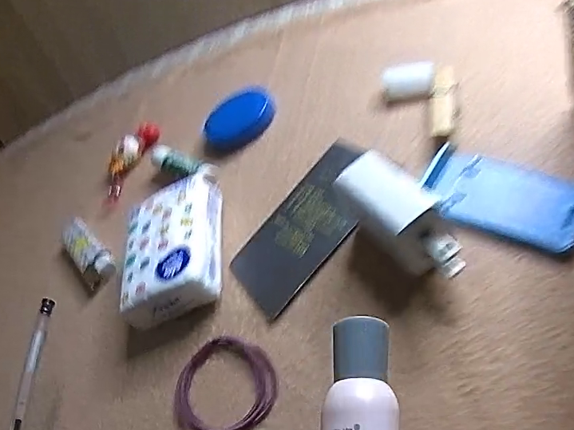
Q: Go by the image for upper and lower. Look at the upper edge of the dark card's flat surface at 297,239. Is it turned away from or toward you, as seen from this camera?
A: away
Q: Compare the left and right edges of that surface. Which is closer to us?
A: right
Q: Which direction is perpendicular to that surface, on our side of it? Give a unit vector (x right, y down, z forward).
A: x=-0.45, y=-0.58, z=-0.68
